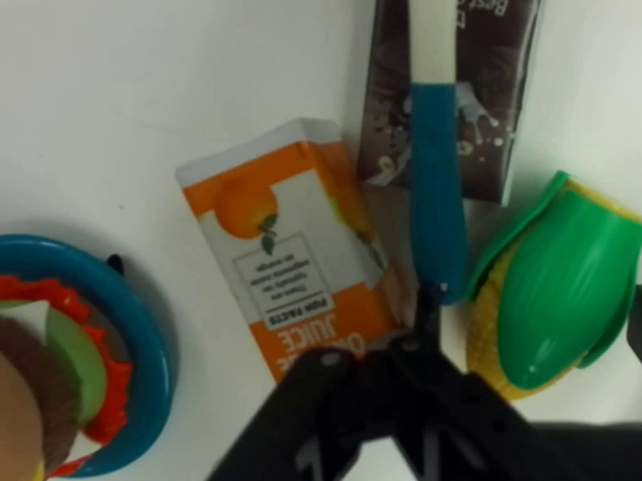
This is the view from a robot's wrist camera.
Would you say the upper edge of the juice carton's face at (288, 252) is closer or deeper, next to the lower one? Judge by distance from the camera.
Closer.
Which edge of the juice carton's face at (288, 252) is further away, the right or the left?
The left edge.
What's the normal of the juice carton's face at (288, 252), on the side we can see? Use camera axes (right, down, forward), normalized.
[-0.25, 0.17, -0.95]
